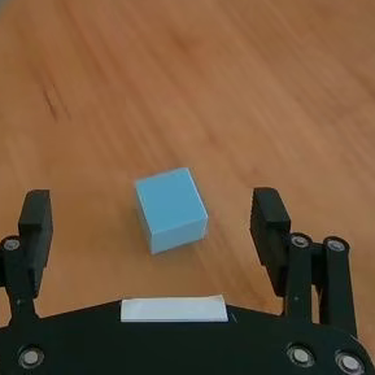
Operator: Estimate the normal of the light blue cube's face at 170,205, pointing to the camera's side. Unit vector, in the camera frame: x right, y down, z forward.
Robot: (0.06, -0.42, -0.90)
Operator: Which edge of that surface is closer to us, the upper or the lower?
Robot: Lower.
